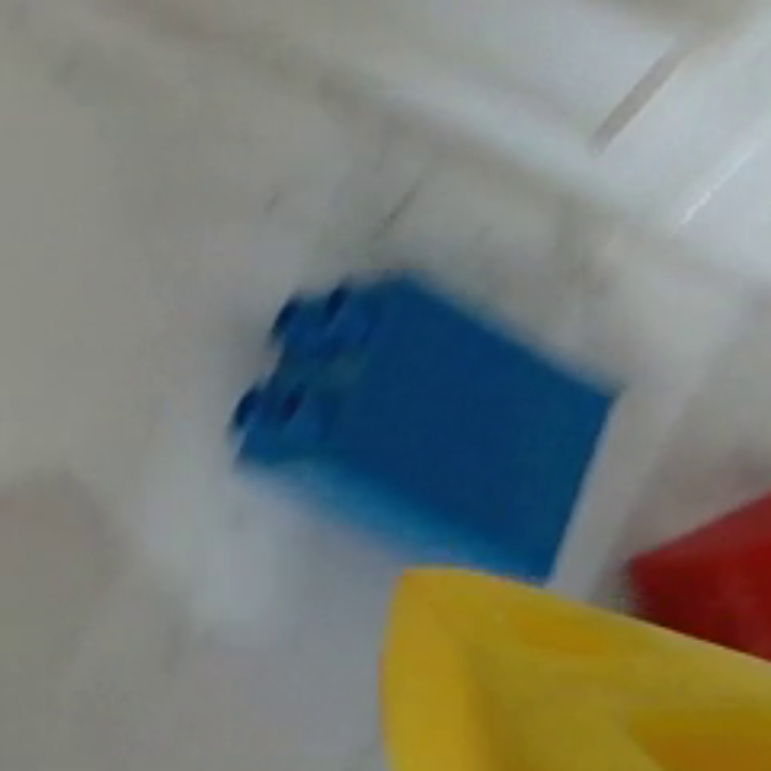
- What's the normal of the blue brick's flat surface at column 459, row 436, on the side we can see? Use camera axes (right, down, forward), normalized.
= [0.47, -0.06, -0.88]
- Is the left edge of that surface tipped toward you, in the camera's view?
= Yes.
